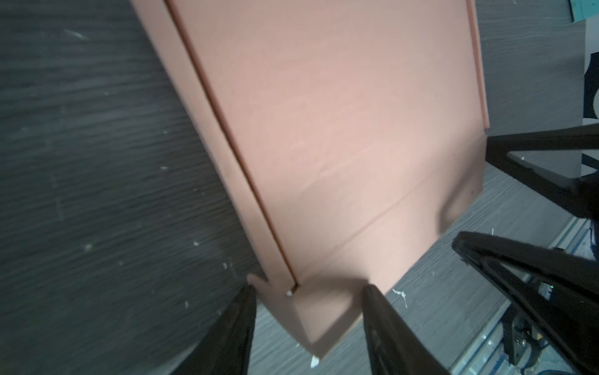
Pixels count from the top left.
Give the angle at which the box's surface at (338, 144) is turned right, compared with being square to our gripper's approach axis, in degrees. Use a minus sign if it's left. 30
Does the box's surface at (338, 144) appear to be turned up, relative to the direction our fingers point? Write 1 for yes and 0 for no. 1
